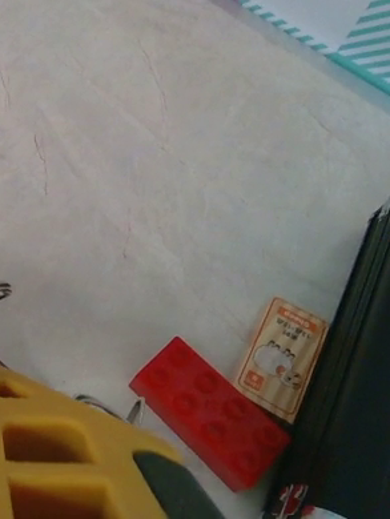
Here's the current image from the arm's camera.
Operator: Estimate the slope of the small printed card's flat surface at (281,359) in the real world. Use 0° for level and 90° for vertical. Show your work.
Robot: Normal (right, down, forward): x=0.27, y=-0.47, z=-0.84
Up: x=0.29, y=-0.46, z=-0.84
Result: 2 deg
